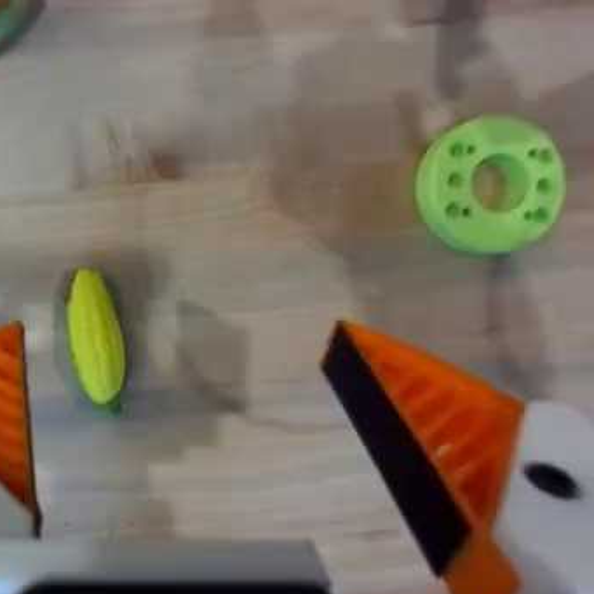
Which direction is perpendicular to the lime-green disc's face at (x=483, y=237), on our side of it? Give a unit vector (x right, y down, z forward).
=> [0.39, -0.01, -0.92]
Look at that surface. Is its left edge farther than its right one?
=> No.
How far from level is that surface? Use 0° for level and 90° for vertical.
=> 1 degree.
